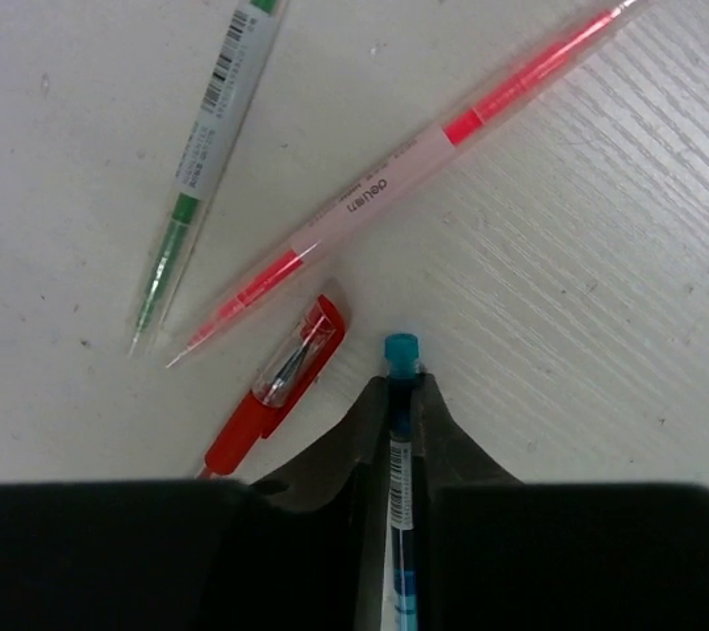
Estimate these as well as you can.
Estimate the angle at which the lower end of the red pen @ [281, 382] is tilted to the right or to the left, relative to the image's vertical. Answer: 37° left.
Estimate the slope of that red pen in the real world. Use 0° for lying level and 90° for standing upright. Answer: 2°.
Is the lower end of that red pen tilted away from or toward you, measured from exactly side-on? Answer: Away.
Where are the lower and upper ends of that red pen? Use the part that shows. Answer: [206, 481] and [349, 291]
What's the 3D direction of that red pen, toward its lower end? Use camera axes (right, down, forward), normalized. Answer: x=-0.57, y=0.75, z=0.33
